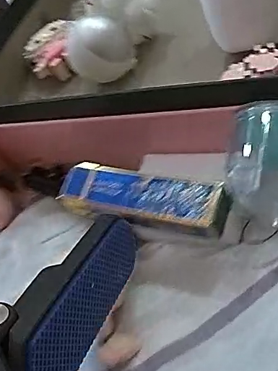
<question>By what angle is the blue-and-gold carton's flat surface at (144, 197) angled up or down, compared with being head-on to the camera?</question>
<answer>up by 28 degrees</answer>
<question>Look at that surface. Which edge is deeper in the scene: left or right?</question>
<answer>left</answer>
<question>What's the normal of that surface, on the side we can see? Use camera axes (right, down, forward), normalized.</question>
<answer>[-0.44, -0.44, -0.78]</answer>
